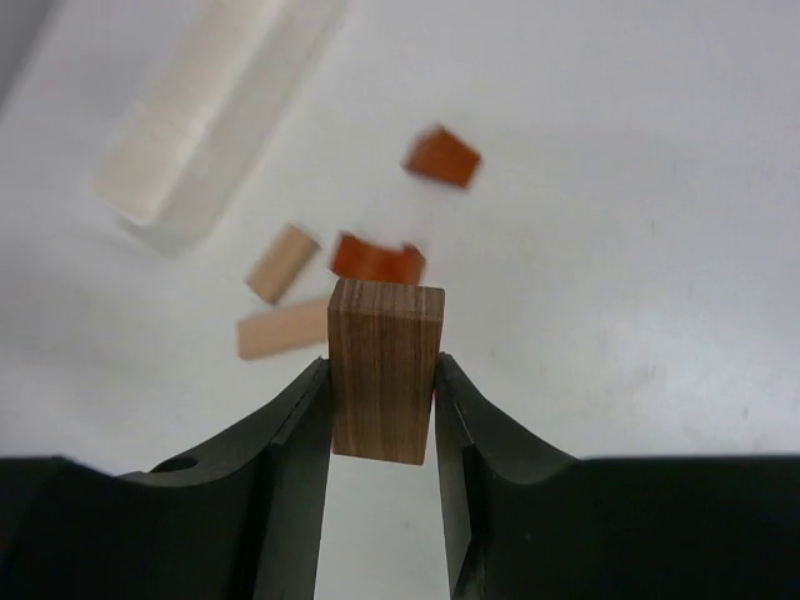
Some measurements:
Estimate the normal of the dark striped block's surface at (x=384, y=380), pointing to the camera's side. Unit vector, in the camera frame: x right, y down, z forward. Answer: (-0.07, 0.56, -0.82)
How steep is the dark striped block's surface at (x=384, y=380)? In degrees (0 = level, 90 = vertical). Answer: 48 deg
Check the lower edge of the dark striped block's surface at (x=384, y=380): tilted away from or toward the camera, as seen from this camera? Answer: away
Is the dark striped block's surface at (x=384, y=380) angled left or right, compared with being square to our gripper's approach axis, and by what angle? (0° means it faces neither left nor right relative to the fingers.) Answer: left by 4 deg
